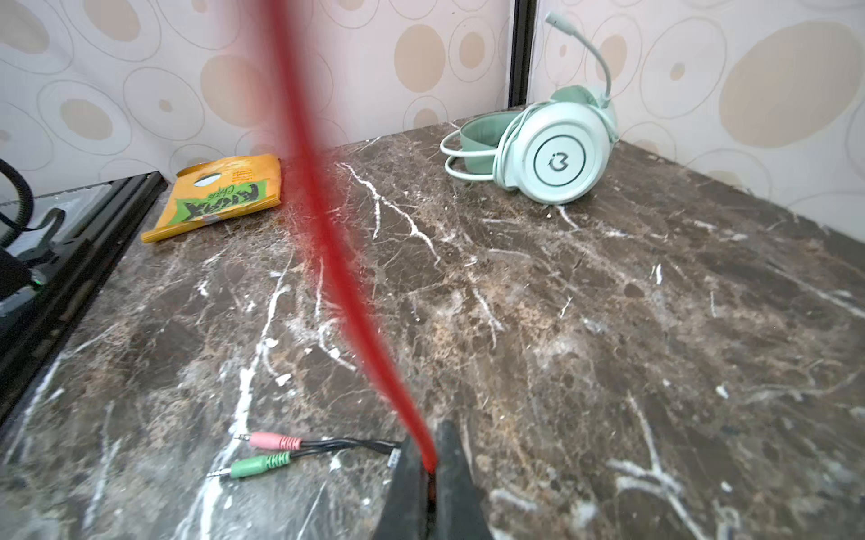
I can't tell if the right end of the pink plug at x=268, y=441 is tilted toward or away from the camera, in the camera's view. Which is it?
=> toward
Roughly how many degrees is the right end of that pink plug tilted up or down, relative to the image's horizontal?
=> down by 8 degrees
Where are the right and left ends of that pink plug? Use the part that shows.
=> x=300, y=445 and x=234, y=436
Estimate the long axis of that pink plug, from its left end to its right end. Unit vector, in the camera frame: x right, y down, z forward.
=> (0.98, 0.02, -0.17)
